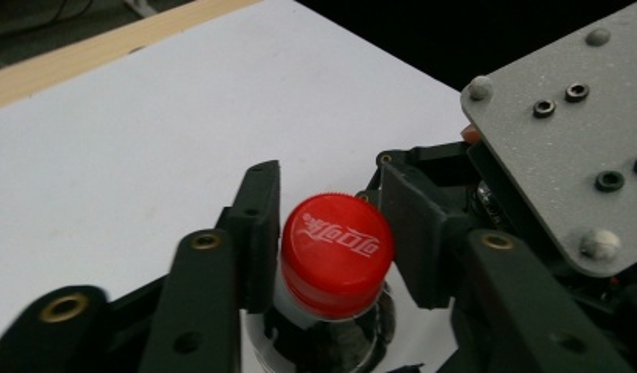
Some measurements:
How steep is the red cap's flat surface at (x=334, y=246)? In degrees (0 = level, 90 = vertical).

1°

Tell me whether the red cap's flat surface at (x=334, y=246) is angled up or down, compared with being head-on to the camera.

up

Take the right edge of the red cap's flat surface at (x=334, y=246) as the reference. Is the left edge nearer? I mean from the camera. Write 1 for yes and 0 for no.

1

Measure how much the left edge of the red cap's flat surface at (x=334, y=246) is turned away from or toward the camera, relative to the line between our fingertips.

toward by 6°

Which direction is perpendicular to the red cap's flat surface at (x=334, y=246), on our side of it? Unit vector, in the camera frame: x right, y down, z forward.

(0.13, -0.59, -0.80)

